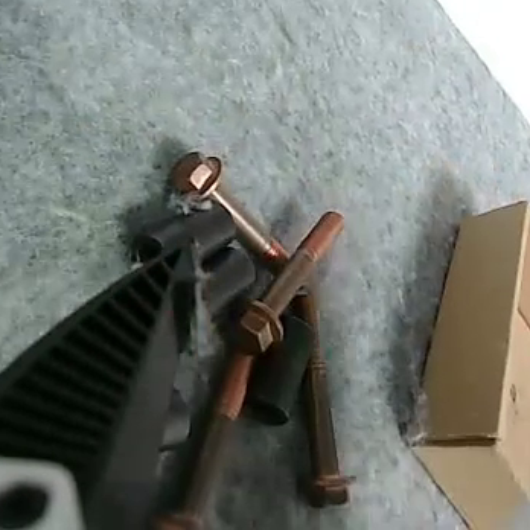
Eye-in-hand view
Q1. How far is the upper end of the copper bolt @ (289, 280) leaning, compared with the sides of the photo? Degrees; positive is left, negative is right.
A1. -35

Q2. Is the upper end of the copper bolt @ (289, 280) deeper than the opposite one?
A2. Yes.

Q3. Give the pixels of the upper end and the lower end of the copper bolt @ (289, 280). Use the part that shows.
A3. (337, 213) and (241, 349)

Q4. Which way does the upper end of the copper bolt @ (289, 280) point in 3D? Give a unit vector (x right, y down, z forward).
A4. [0.44, -0.55, 0.71]

